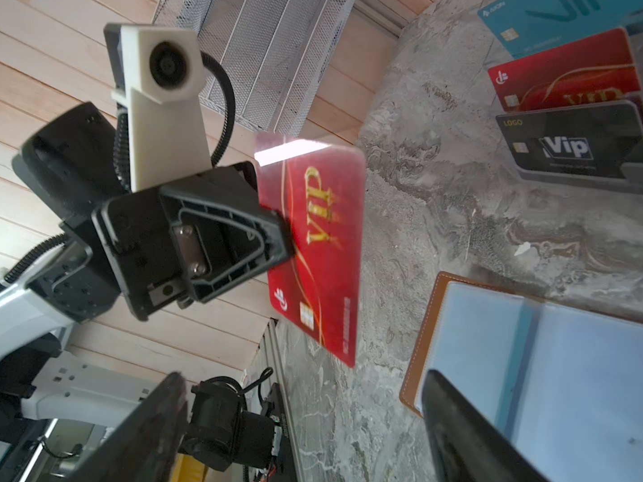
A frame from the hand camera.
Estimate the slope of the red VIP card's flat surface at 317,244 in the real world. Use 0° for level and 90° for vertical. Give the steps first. Normal (right, down, forward): (-0.68, 0.35, -0.64)
Up: (-0.87, -0.37, -0.32)
Result: 48°
